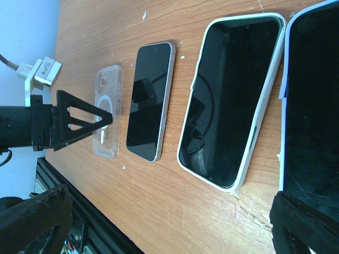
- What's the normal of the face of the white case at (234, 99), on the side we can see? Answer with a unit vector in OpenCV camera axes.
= (-0.72, -0.03, -0.70)
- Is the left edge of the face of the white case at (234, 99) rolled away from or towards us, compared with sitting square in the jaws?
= away from us
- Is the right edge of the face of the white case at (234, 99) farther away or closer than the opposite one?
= closer
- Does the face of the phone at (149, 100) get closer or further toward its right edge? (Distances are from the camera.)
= closer
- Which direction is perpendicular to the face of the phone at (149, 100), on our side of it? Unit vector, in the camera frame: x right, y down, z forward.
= (-0.72, -0.02, -0.69)
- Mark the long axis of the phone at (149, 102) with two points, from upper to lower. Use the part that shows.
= (156, 40) and (141, 160)
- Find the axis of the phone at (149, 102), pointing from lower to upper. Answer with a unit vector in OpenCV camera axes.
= (0.13, -0.98, -0.12)
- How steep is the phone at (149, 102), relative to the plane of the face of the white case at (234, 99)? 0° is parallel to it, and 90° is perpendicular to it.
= 1°
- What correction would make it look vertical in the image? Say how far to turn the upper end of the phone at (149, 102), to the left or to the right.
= turn it to the left by 7°
